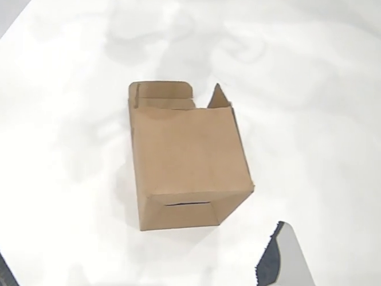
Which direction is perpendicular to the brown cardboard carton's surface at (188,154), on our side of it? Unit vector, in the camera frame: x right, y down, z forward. (0.23, -0.59, -0.78)
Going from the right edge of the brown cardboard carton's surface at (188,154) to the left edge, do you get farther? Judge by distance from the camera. No.
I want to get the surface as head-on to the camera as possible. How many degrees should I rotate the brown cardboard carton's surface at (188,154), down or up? Turn it 35° down.
